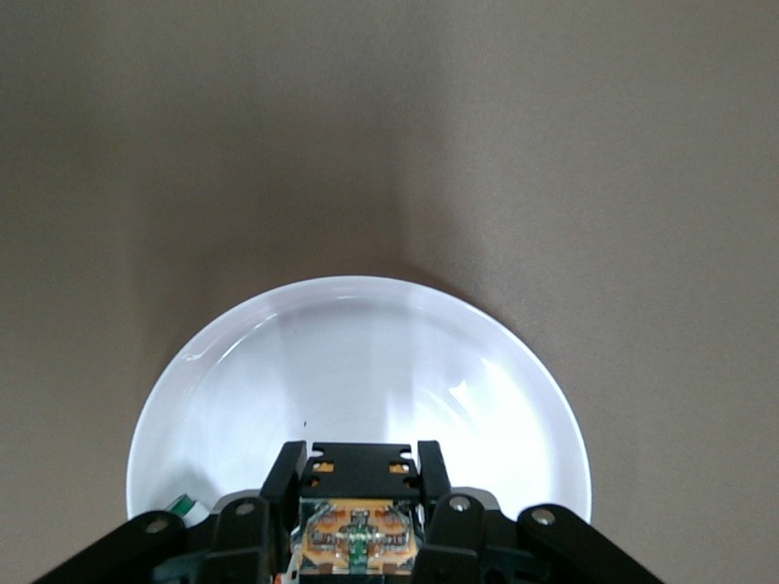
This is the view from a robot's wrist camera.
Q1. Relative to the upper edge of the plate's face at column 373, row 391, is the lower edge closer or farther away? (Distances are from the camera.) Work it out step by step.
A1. Normal (right, down, forward): [-0.04, 0.14, -0.99]
Result: farther away

